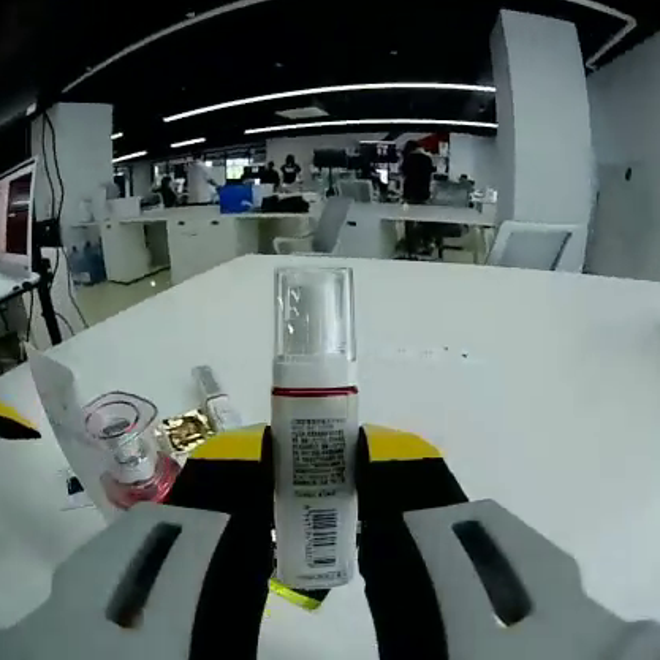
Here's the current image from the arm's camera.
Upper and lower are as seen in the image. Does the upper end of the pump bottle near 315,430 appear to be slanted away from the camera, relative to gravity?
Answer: yep
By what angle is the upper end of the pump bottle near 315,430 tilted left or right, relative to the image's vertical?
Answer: 0 deg
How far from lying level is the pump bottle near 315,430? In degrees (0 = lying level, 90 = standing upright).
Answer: 61 deg
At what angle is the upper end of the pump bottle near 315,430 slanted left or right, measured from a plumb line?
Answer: right by 3 deg
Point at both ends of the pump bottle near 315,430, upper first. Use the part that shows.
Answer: 316,266 and 315,589
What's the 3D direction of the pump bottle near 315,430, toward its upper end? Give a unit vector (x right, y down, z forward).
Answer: [0.00, -1.00, 0.07]
